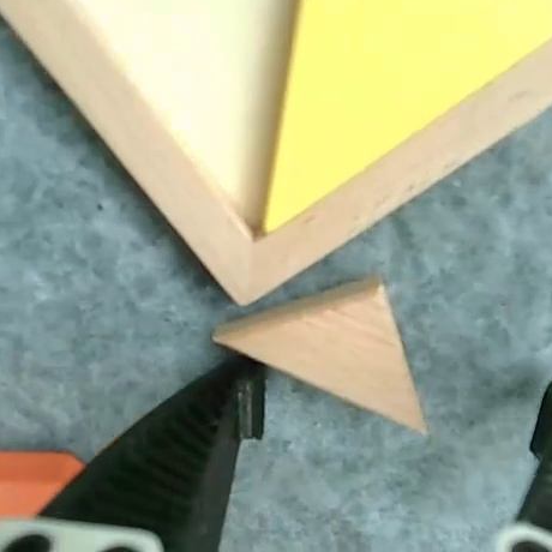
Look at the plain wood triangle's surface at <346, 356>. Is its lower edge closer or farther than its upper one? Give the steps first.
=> Normal (right, down, forward): [-0.01, 0.41, -0.91]
Result: farther
